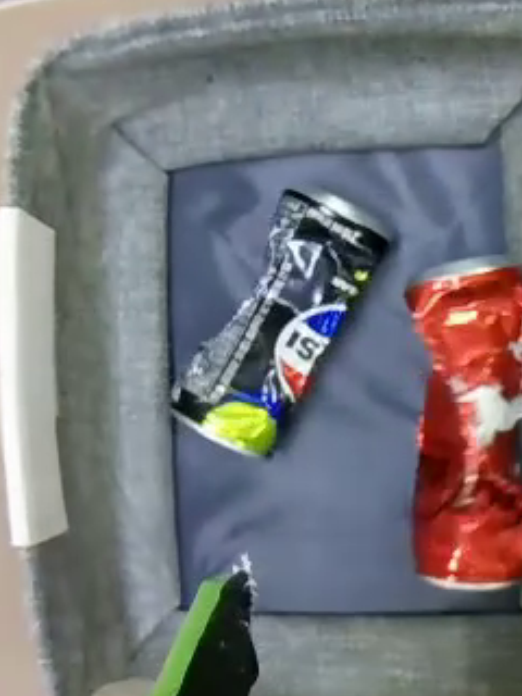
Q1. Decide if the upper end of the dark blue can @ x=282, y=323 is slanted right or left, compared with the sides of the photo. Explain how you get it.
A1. Ends: upper x=354, y=205; lower x=213, y=442
Result: Right

